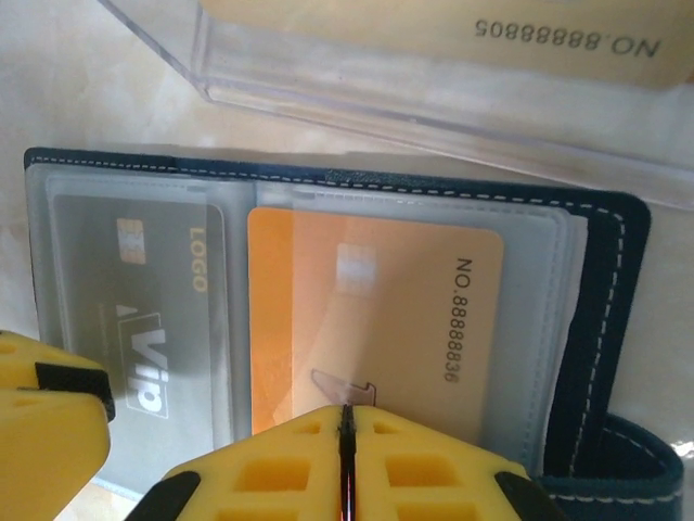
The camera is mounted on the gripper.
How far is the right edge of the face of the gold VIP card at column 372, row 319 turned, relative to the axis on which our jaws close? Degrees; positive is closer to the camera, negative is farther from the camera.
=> 18
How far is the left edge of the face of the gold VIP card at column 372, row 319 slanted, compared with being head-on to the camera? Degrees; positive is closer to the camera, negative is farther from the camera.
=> -15
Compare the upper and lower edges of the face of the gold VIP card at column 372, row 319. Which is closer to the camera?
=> Upper.
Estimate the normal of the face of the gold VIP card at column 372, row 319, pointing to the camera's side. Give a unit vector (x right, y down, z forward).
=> [-0.31, 0.17, -0.94]
